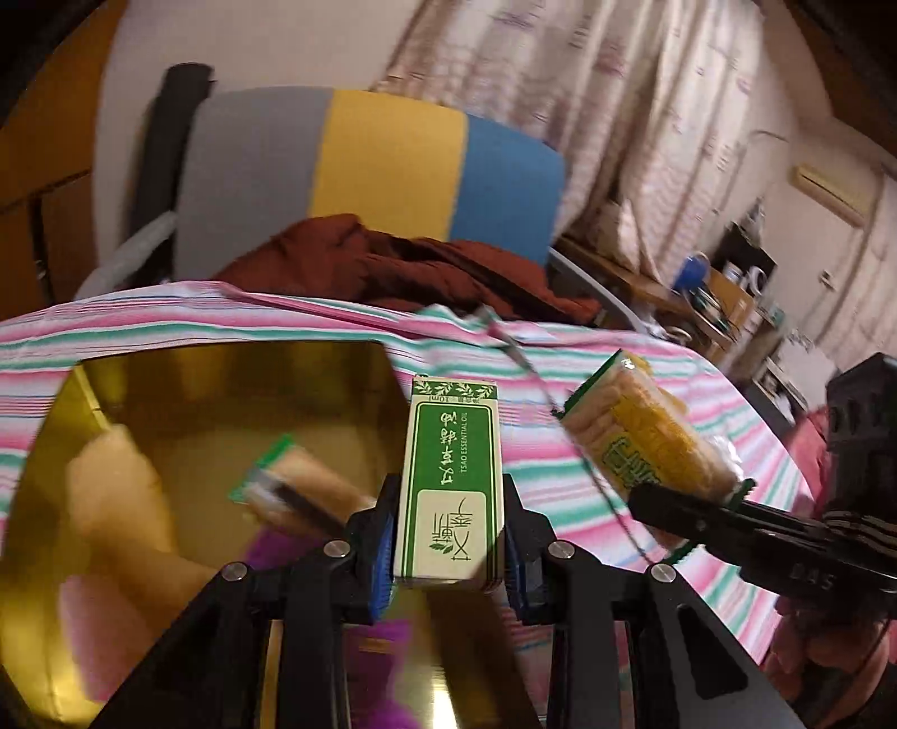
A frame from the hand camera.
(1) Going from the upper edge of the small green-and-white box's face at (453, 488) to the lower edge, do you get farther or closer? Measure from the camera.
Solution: Closer
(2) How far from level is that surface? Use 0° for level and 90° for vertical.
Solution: 17 degrees
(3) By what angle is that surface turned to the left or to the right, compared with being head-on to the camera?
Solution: 3 degrees right
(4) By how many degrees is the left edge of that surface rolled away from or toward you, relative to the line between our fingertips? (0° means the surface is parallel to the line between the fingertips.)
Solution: 1 degree toward
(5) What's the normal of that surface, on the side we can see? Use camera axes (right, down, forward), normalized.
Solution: (0.03, -0.68, -0.73)
